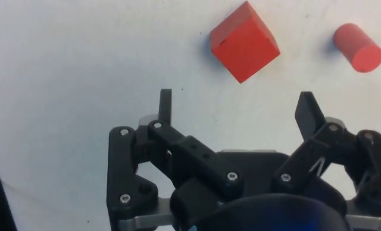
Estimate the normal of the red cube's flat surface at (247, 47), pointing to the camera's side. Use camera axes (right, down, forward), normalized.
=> (-0.07, 0.54, -0.84)
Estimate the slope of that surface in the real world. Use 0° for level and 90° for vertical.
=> 2 deg.
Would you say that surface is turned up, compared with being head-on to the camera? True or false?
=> False.
